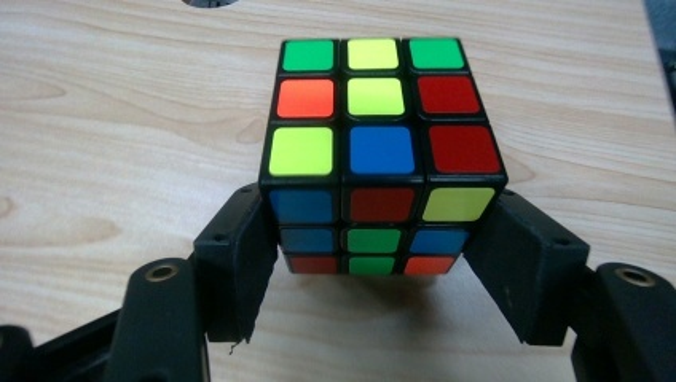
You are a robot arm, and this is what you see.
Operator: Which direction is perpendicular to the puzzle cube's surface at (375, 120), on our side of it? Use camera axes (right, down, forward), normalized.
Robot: [-0.02, -0.49, -0.87]
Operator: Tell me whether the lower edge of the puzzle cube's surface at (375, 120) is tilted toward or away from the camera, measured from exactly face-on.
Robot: toward
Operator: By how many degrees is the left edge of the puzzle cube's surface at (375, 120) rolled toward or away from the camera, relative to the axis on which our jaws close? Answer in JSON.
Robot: {"direction": "away", "degrees": 2}
